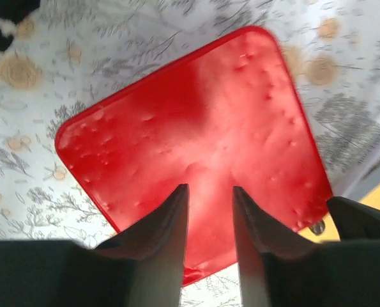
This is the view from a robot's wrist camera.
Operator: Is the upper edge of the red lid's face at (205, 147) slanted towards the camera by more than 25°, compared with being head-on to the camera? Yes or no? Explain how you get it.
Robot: Normal (right, down, forward): (0.04, 0.30, -0.95)
Result: no
